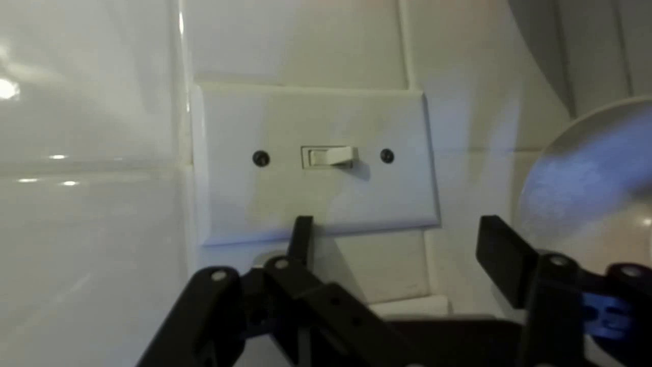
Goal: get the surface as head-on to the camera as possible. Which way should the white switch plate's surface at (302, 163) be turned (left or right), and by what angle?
turn it left by 16 deg
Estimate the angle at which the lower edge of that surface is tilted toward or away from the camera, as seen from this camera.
toward by 10 deg
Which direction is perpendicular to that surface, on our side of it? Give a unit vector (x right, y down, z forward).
x=0.33, y=-0.12, z=-0.94
